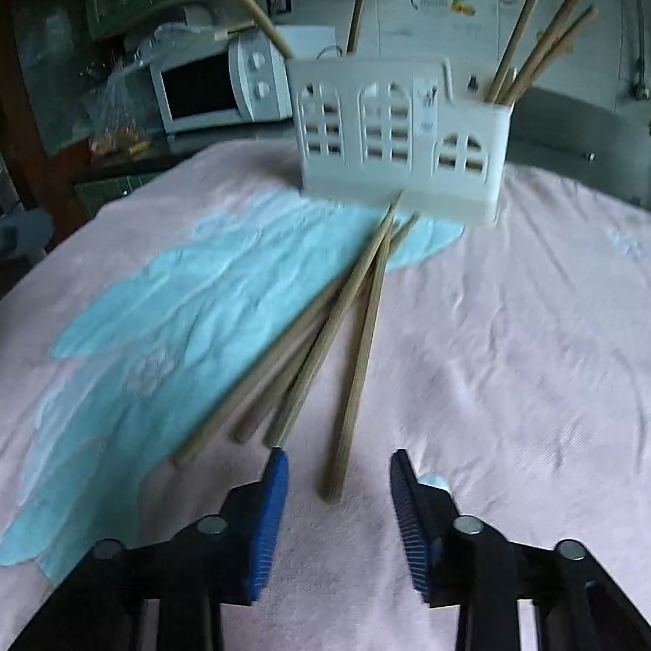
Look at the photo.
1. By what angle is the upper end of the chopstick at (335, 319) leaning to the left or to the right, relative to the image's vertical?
27 deg to the right.
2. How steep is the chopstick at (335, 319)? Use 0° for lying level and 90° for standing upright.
4 deg.
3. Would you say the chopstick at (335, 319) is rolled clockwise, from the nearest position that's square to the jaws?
Yes.
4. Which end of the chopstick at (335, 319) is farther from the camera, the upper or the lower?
The upper end.
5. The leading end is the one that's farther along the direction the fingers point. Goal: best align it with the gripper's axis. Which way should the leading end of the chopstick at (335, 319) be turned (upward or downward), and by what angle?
Turn it 42 deg downward.
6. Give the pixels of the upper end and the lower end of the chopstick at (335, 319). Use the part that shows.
(401, 193) and (270, 447)
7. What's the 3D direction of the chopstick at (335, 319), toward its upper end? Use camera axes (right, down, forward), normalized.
[0.38, -0.71, 0.59]
